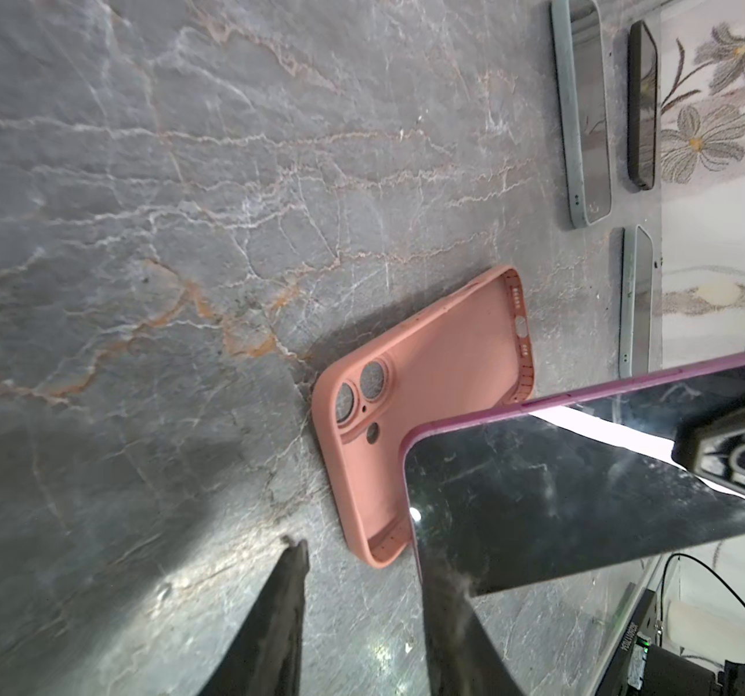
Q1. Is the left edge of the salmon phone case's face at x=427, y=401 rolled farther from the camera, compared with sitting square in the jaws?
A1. no

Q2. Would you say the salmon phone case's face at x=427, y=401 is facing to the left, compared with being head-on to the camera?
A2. no

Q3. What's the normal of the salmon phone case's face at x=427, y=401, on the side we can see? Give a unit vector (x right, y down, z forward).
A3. x=0.70, y=0.01, z=-0.71

